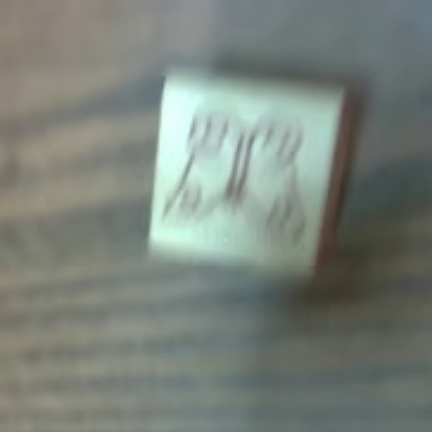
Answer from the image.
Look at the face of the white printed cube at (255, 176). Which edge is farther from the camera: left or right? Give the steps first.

Normal (right, down, forward): x=-0.22, y=0.09, z=-0.97
Result: Left

